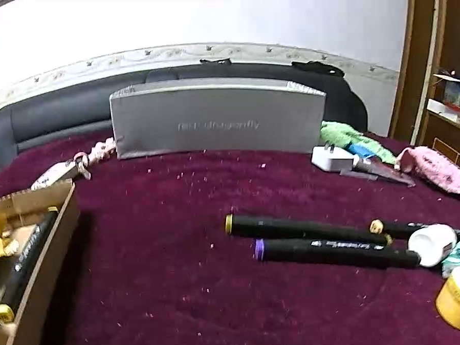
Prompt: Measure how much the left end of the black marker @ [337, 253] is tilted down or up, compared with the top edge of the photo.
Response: Up by 4 degrees

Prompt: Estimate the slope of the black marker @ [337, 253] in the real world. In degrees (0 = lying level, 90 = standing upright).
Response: 0 degrees

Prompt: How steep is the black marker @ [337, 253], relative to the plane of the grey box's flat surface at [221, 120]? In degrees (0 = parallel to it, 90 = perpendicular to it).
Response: 3 degrees

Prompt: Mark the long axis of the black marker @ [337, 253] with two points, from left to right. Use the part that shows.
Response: [255, 250] and [419, 261]

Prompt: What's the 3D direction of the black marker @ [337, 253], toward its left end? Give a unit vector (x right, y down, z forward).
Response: [-1.00, 0.00, -0.06]

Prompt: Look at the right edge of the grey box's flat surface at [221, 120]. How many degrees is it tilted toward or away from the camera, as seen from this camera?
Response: Away from the camera by 5 degrees

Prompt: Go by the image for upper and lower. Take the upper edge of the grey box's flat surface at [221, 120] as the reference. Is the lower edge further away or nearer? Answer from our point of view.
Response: Further away

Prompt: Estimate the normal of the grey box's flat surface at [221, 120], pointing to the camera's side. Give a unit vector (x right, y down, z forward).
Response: [0.10, 0.40, -0.91]

